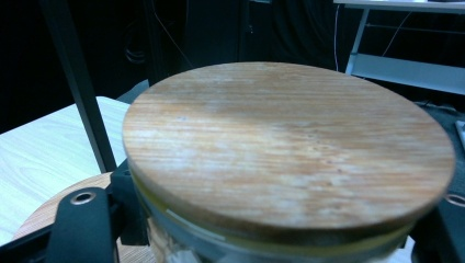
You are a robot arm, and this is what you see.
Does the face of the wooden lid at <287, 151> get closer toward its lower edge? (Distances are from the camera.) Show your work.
Normal (right, down, forward): x=0.03, y=-0.81, z=-0.59
Result: Yes

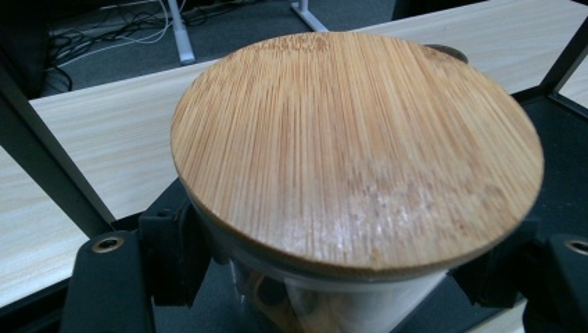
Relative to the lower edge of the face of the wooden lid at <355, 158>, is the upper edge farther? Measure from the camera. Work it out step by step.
Normal (right, down, forward): x=-0.03, y=-0.64, z=-0.76
Result: Yes

